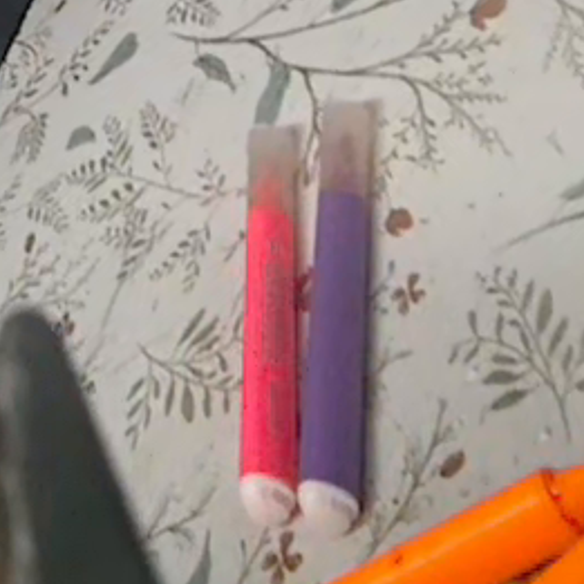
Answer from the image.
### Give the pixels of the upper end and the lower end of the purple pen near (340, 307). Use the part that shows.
(350, 98) and (328, 535)

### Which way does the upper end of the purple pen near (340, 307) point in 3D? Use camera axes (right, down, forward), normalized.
x=0.11, y=-0.76, z=0.63

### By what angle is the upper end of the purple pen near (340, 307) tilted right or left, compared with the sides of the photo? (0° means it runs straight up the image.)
3 deg right

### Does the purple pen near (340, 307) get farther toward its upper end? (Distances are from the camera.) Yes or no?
Yes

